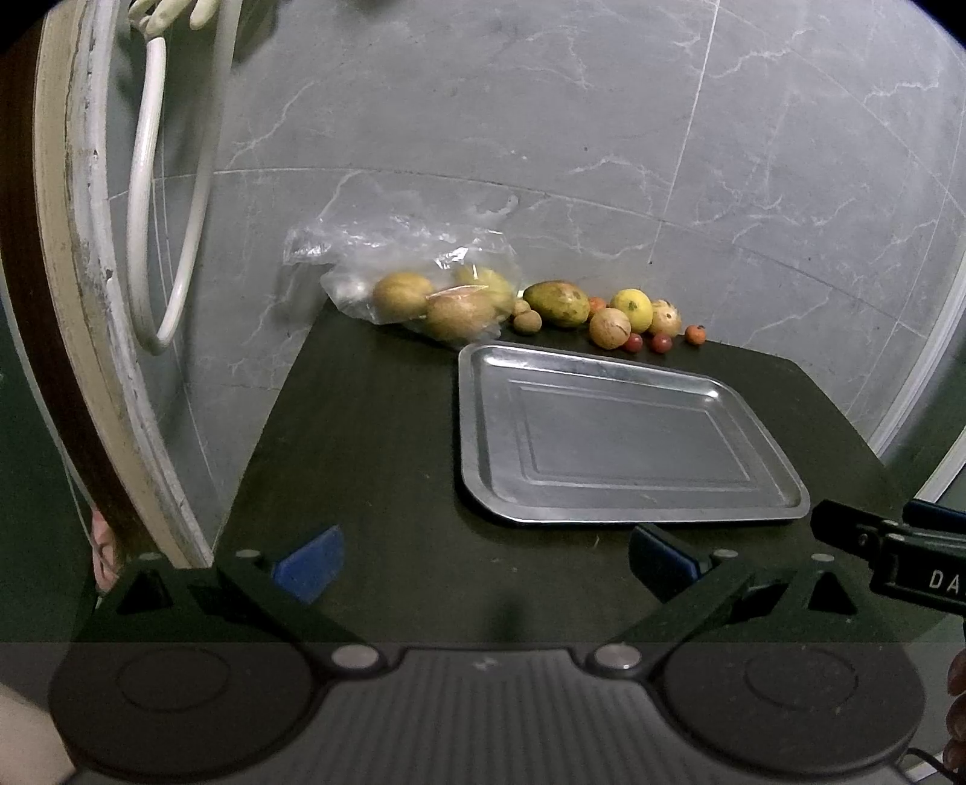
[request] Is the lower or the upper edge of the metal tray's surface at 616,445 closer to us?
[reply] The lower edge
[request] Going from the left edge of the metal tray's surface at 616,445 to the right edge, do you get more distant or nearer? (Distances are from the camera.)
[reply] More distant
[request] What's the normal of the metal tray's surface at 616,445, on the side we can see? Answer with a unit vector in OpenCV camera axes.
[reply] x=0.18, y=-0.75, z=-0.64
